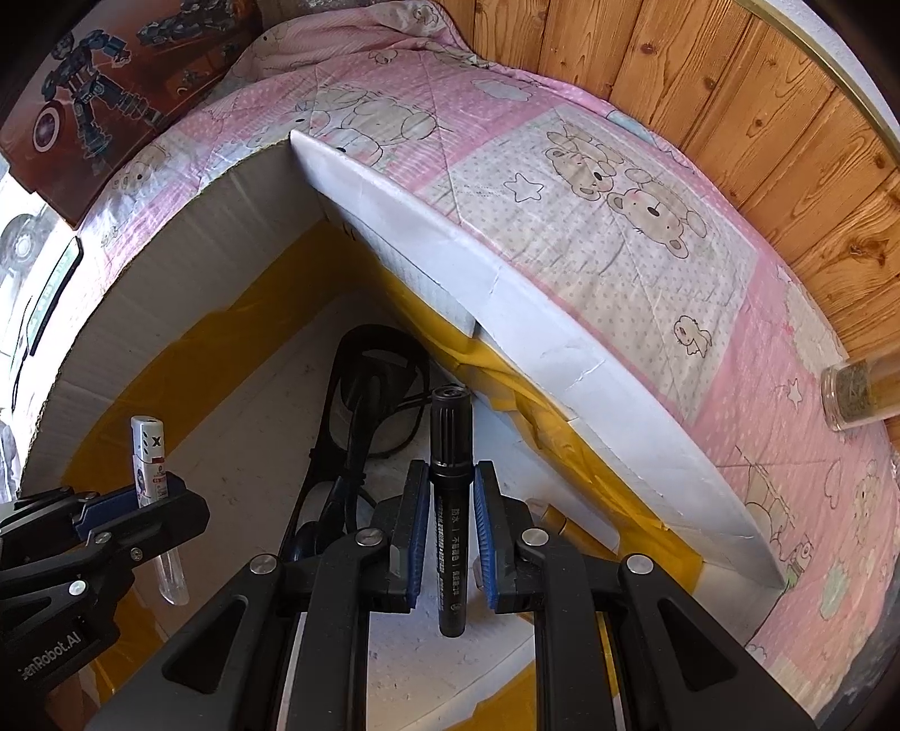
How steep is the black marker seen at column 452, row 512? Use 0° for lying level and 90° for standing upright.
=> 25°
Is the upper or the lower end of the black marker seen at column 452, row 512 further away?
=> Lower
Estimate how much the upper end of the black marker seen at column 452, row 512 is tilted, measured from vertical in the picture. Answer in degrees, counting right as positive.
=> 0
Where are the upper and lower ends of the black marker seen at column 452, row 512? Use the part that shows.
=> column 451, row 385 and column 453, row 637
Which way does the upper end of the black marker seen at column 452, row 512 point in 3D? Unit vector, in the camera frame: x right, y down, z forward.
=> [-0.01, -0.99, -0.15]
